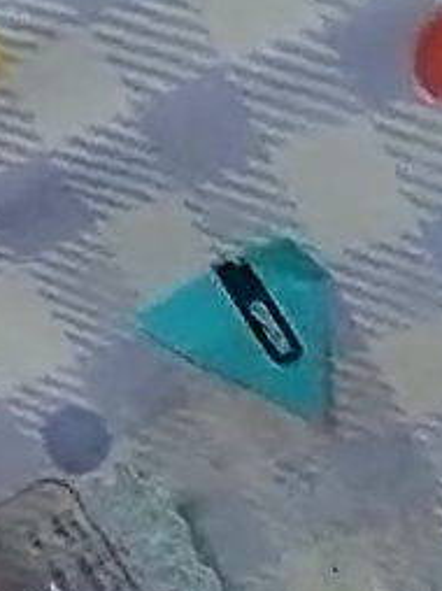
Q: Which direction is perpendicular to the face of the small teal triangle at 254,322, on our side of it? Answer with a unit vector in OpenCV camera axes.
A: x=-0.23, y=0.28, z=-0.93
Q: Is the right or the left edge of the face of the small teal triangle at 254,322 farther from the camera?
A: left
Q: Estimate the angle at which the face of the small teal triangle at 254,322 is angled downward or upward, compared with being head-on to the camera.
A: 17 deg down
